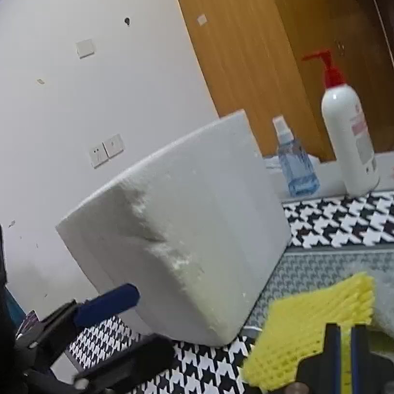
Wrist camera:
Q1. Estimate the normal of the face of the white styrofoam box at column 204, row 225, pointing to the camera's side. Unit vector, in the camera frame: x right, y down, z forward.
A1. [0.67, -0.19, -0.71]

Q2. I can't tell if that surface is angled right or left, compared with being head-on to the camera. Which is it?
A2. Right.

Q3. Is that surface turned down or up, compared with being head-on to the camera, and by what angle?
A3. Up by 11 degrees.

